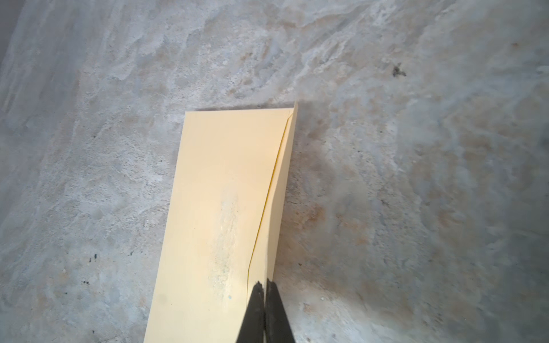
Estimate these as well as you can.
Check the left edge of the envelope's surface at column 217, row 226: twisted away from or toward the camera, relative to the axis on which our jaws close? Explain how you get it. Normal (right, down, forward): (-0.27, -0.20, -0.94)
Line between the fingertips: (1.00, 0.00, 0.06)
Result: away from the camera
